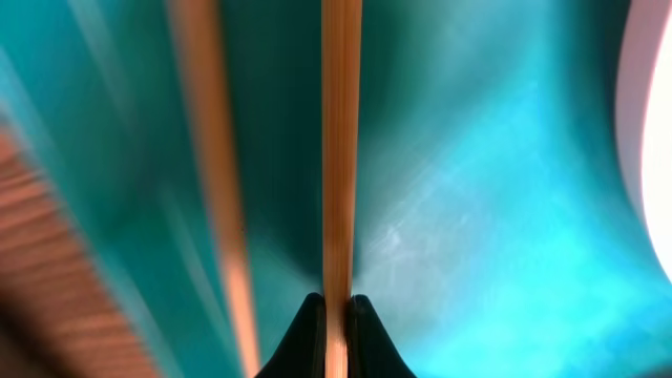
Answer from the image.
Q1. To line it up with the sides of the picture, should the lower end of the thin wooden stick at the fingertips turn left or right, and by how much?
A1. Turn it right by 1 degree

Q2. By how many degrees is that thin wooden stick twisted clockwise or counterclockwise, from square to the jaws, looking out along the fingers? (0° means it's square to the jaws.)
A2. Clockwise by 1 degree

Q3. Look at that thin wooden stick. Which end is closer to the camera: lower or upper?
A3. Upper

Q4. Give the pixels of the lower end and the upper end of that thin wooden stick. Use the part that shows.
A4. (334, 377) and (343, 0)

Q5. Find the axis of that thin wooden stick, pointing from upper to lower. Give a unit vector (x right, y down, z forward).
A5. x=-0.02, y=0.91, z=0.41

